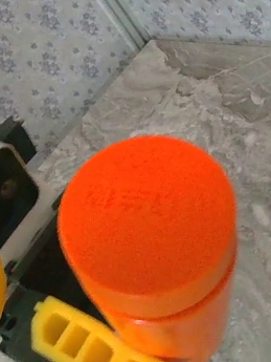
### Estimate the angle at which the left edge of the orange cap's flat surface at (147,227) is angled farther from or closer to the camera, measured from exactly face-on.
farther by 6°

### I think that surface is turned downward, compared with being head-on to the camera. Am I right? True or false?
false

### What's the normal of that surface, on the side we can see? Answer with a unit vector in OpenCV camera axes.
[-0.12, -0.52, -0.85]

